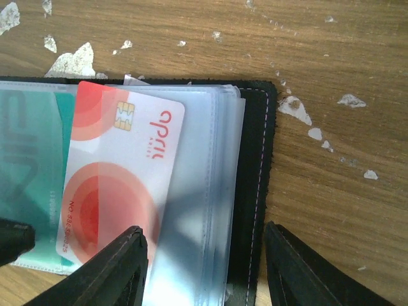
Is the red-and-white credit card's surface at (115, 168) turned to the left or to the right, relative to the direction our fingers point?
left

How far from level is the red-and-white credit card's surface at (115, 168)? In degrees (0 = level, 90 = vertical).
1°

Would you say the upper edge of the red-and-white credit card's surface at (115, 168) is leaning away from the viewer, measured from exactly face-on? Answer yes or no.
no

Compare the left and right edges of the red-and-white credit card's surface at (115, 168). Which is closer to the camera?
right

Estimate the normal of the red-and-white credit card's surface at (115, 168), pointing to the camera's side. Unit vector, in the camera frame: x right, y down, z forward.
[-0.34, 0.09, -0.94]

